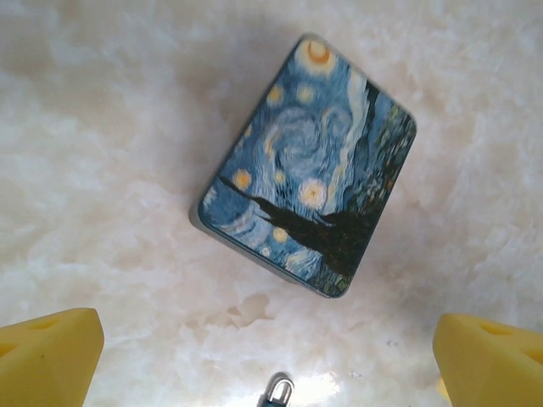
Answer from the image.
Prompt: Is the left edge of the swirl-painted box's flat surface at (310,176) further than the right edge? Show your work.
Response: Normal (right, down, forward): [0.35, -0.09, -0.93]
Result: No

